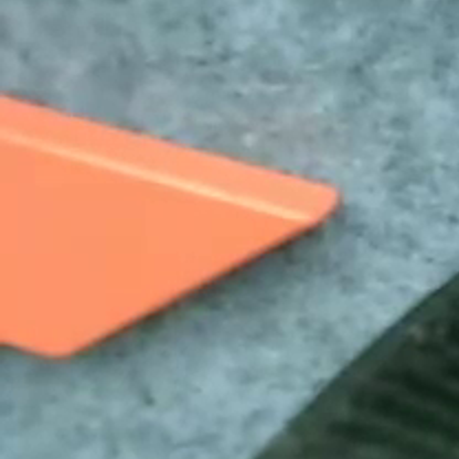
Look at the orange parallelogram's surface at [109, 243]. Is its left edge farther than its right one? Yes
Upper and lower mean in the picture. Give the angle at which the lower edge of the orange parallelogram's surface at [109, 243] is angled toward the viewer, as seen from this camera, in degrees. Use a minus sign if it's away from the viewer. -25
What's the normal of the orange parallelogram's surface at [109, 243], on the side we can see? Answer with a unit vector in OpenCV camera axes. x=-0.41, y=0.37, z=-0.84
